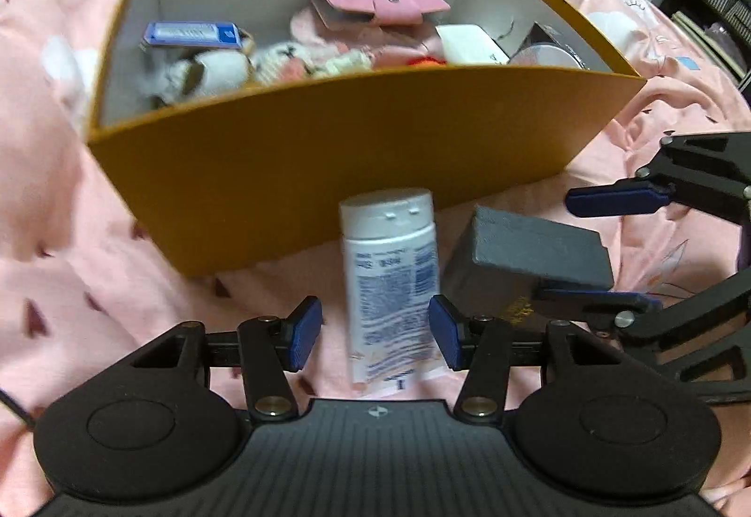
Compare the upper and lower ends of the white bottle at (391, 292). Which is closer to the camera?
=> the upper end
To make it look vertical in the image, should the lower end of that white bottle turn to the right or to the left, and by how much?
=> turn it to the left by 3 degrees
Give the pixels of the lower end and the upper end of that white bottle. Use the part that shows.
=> (396, 395) and (385, 189)
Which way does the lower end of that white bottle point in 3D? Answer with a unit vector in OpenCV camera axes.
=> (0.07, 0.89, 0.46)
